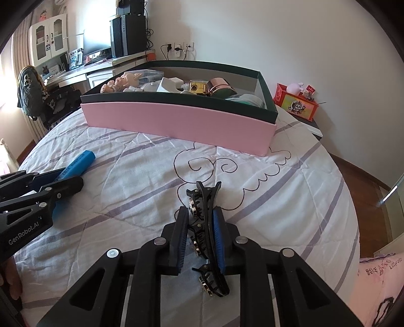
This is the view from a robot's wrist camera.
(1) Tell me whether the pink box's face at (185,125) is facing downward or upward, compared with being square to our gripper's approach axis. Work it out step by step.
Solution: Normal (right, down, forward): (-0.24, 0.68, -0.70)
Fingers: (-0.02, -0.20, 0.98)
Result: down
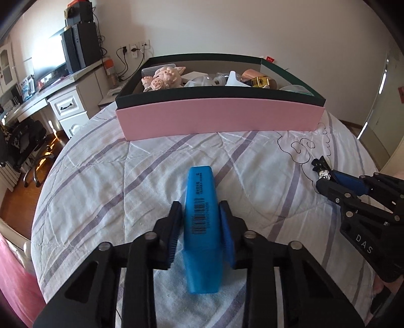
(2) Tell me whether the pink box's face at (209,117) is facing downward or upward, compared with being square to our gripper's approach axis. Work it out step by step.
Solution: Normal (right, down, forward): (0.12, 0.74, -0.66)
Fingers: (-0.03, -0.25, 0.97)
Result: down
